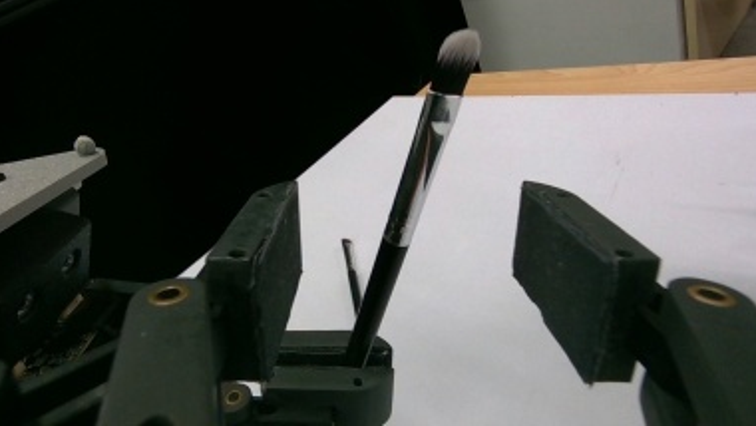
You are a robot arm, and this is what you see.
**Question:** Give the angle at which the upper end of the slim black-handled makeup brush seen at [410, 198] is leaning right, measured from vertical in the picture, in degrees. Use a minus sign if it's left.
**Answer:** 19

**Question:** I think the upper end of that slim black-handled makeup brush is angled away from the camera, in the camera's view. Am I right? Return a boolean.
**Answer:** False

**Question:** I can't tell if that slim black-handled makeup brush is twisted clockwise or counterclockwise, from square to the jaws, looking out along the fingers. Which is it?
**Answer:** Clockwise

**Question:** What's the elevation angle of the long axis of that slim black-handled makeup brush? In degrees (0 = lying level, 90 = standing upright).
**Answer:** 51°

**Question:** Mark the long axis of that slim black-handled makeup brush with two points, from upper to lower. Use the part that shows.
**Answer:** [467, 28] and [352, 368]

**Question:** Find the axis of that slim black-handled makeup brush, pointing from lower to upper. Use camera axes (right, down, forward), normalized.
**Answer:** [0.25, -0.82, -0.52]

